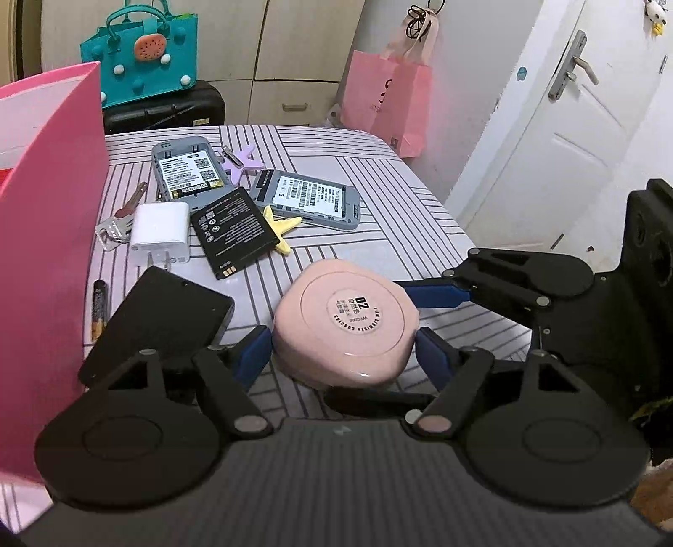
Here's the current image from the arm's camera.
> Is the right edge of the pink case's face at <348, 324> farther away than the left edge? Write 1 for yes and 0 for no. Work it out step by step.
Normal (right, down, forward): [0.19, -0.66, -0.73]
Result: 1
